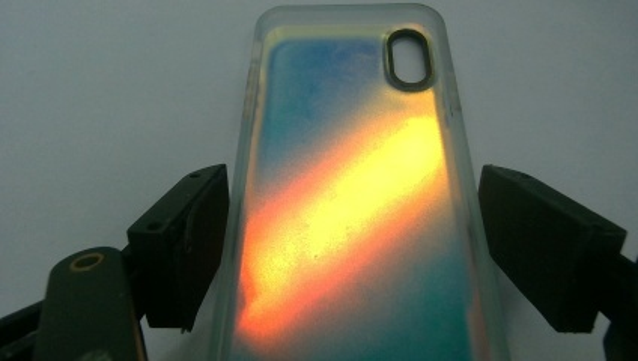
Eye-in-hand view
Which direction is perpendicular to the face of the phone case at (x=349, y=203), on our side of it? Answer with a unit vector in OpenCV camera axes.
[-0.03, -0.44, -0.90]
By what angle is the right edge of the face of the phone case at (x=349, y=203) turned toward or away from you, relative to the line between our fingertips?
Toward by 2°
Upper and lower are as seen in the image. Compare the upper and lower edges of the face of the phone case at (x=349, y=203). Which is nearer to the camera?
Lower
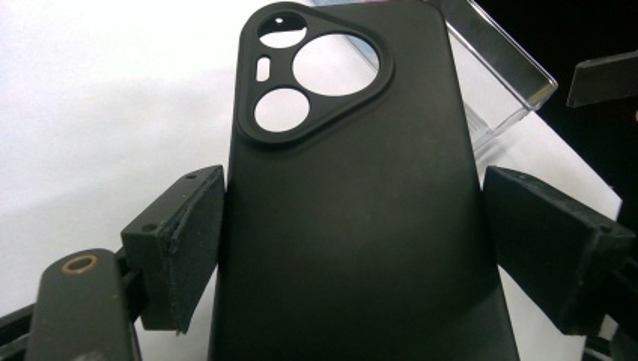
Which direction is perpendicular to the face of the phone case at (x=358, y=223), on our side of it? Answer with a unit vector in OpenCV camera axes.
[-0.03, -0.33, -0.94]
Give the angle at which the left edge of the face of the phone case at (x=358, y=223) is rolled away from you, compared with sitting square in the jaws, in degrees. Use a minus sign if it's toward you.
2
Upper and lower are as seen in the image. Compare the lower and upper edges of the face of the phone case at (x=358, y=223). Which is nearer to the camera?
Lower
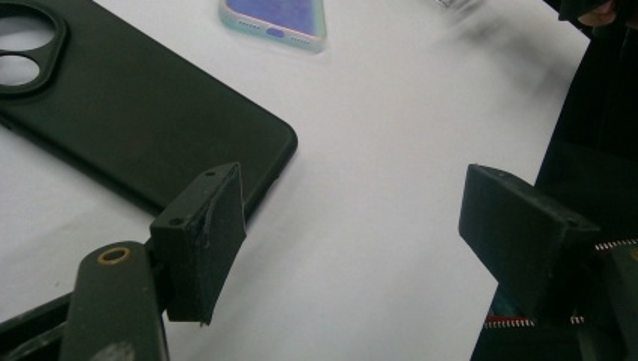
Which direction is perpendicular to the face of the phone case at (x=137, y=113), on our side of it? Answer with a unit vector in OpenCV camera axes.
[0.37, -0.46, -0.81]
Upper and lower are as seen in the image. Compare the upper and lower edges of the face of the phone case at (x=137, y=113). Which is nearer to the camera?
Lower
